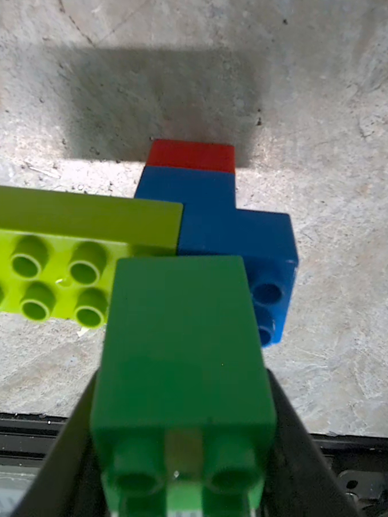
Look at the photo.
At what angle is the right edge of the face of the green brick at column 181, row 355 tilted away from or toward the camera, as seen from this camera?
2° away.
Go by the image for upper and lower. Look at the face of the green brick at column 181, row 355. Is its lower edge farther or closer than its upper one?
Closer.
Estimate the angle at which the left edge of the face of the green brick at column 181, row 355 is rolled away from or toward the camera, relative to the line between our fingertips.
1° toward.
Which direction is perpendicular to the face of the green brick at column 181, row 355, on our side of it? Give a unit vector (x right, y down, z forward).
(0.04, -0.71, -0.70)
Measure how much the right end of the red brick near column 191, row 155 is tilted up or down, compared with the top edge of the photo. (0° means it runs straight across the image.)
5° down.
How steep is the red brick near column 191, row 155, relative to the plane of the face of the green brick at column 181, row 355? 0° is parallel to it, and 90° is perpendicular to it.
1°.
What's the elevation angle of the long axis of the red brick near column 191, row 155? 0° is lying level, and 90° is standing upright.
3°.
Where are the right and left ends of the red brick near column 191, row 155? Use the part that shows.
column 236, row 159 and column 146, row 152
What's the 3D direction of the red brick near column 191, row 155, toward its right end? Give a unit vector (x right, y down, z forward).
(1.00, 0.09, 0.01)
